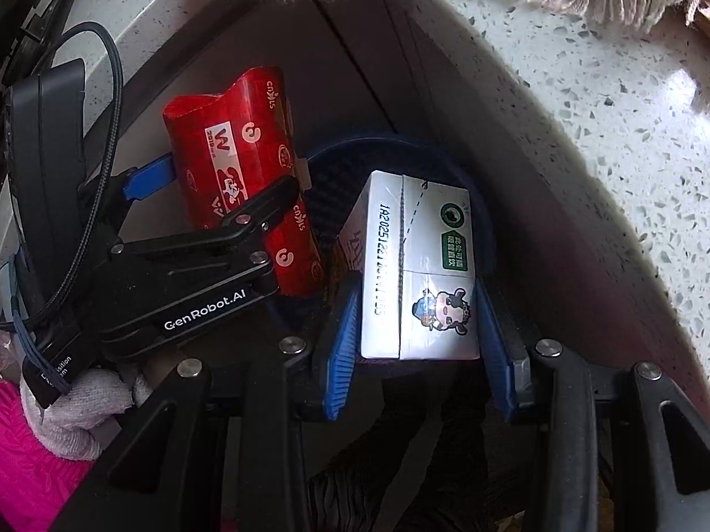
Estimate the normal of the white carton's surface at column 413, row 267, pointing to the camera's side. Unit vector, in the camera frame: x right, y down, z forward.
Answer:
x=0.14, y=-0.28, z=-0.95
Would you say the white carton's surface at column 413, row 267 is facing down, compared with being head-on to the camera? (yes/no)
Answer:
no
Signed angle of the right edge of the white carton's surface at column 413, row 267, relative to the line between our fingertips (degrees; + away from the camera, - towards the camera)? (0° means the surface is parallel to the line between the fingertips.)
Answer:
17
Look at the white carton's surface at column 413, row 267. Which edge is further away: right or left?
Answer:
the right edge
